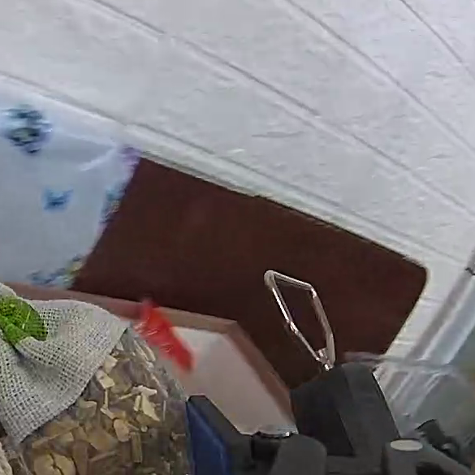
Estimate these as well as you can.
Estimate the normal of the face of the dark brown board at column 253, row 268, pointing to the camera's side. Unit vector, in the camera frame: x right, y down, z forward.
(0.55, 0.46, -0.70)
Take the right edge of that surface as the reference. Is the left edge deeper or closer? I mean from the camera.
closer
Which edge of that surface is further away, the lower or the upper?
lower
